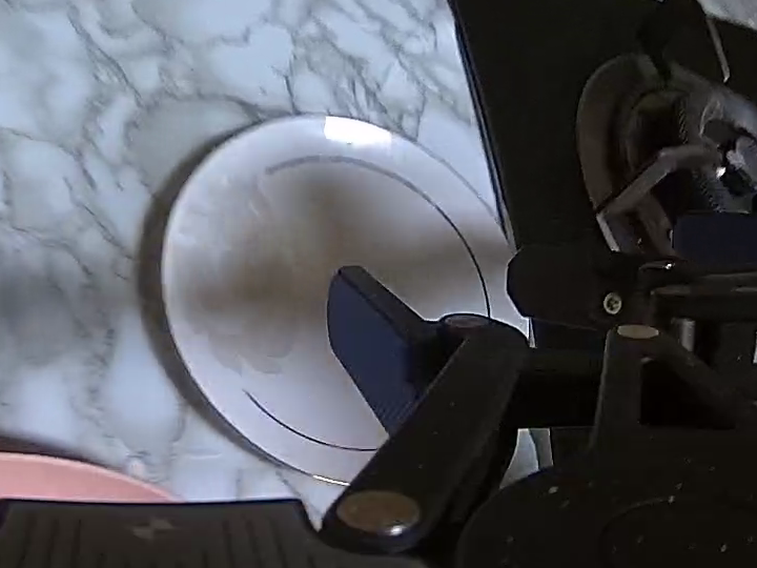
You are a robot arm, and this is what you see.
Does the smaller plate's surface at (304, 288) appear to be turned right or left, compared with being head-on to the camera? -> Right
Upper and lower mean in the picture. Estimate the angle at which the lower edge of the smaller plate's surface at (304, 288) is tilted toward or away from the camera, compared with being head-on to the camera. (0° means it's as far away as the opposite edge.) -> Toward the camera by 22°
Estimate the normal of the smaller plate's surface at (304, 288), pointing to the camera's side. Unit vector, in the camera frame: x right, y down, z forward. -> (0.44, -0.35, -0.83)
